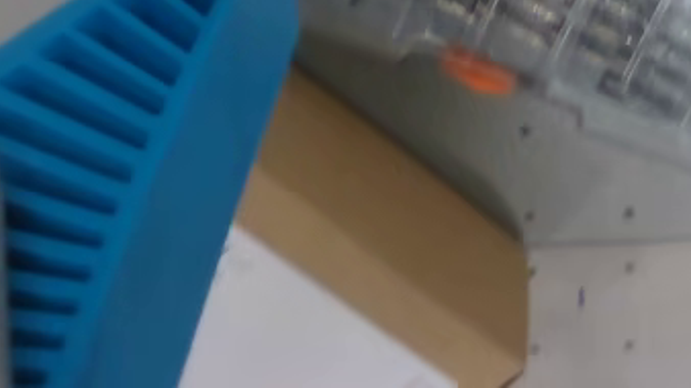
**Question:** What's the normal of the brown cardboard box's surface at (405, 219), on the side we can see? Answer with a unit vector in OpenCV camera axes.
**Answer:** x=0.64, y=-0.56, z=-0.53

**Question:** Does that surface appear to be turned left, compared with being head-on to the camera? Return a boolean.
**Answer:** False

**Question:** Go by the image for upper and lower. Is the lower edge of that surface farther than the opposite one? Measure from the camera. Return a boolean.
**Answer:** False

